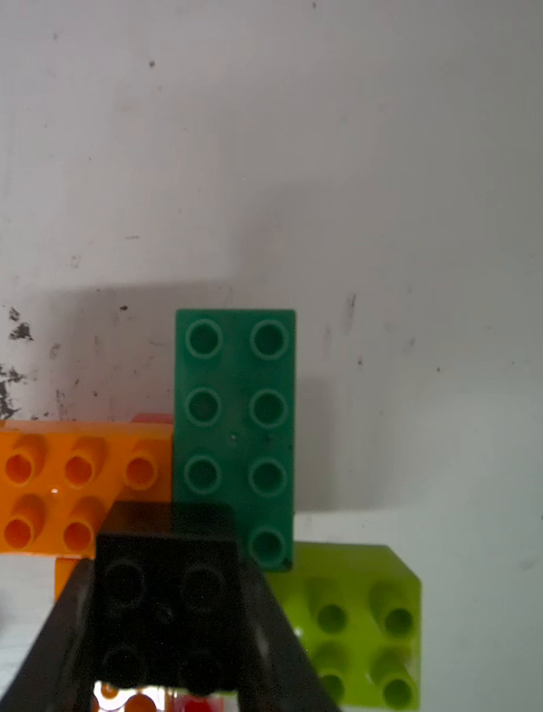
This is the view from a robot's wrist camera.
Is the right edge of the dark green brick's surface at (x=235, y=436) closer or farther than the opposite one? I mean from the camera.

farther

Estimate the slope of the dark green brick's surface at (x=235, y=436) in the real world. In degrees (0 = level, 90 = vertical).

1°

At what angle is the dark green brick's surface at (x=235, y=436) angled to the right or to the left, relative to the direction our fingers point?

2° left

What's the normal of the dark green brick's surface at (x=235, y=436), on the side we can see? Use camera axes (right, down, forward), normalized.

(0.22, -0.03, -0.97)

